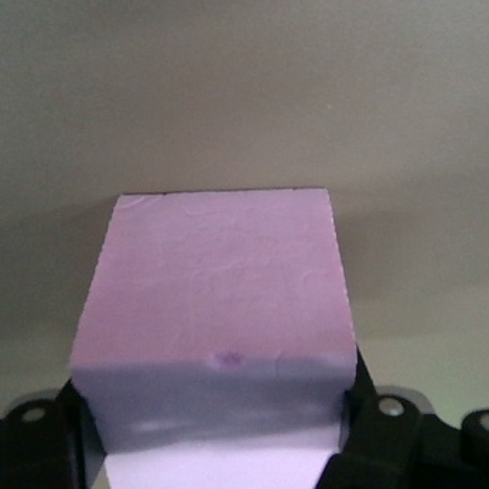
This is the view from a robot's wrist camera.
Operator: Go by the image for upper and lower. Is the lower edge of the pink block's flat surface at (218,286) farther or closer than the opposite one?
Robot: Closer.
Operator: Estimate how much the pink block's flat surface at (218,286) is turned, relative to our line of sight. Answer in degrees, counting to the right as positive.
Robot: -5
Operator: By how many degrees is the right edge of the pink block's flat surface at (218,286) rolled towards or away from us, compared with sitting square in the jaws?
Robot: 0 deg.
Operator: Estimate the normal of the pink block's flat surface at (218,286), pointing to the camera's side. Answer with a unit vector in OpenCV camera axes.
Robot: [-0.03, -0.71, -0.71]
